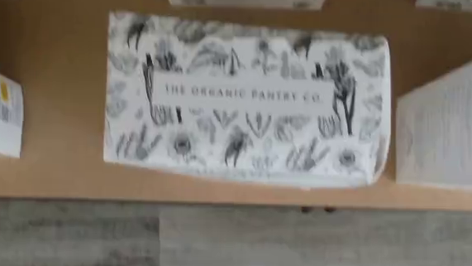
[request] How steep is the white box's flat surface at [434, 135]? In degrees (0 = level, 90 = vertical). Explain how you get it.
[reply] Normal (right, down, forward): [-1.00, 0.00, 0.01]
Up: [-0.01, -0.13, -0.99]
Result: 90 degrees
